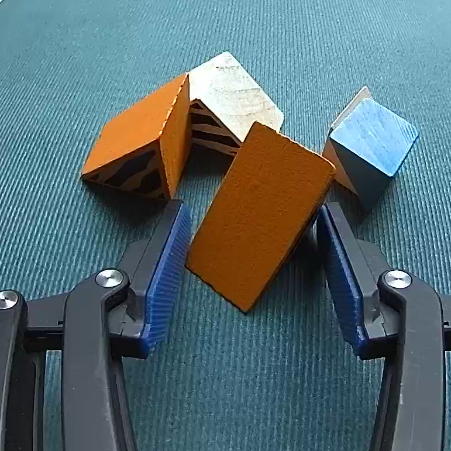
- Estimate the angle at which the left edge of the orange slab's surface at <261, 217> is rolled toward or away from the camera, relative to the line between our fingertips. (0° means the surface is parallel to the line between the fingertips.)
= Away by 25 deg
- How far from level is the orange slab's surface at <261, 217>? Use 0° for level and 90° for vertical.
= 45 deg
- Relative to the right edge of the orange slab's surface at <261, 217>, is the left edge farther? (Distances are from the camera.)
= Yes
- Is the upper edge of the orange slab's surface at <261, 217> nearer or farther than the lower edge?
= Nearer
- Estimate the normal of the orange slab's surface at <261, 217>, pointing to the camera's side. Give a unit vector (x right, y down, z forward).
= (-0.47, 0.22, -0.86)
